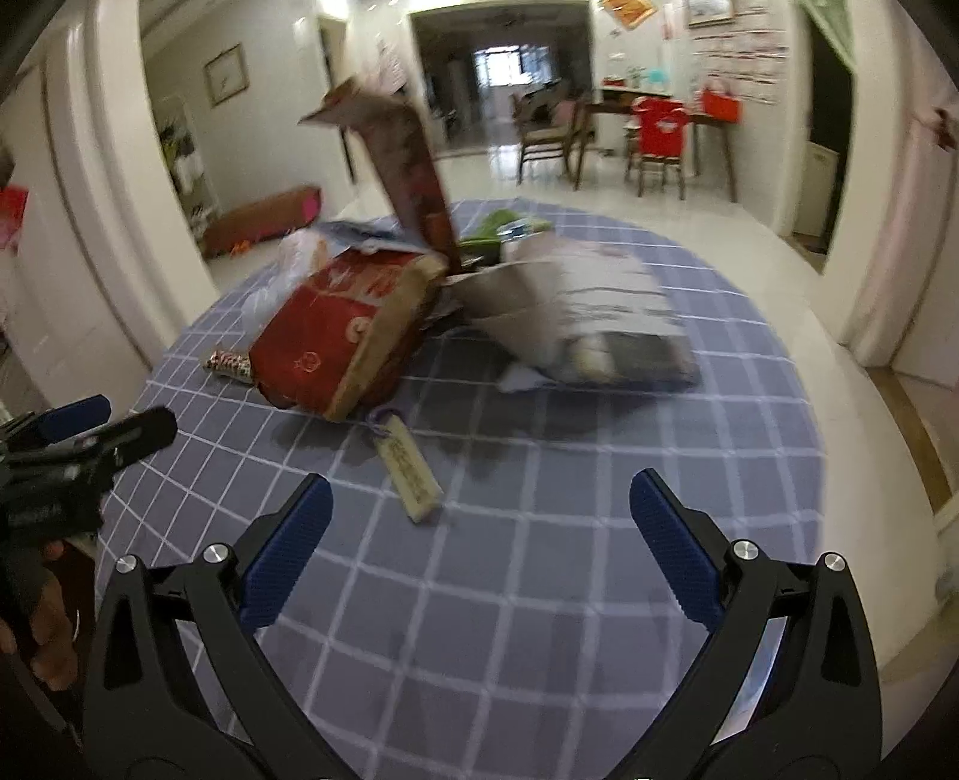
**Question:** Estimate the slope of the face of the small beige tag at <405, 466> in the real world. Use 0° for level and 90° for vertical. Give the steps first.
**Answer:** Normal (right, down, forward): x=-0.19, y=-0.68, z=-0.70
Up: x=-0.14, y=-0.72, z=-0.68
Result: 4°

